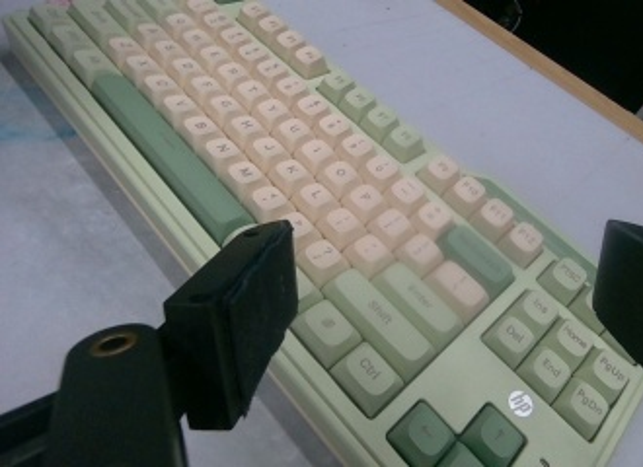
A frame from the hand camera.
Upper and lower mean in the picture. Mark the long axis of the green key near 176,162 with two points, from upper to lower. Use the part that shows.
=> 101,77 and 238,234
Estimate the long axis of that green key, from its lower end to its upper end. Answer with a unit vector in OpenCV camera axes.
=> [-0.62, -0.65, 0.44]
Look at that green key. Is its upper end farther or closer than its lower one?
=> farther
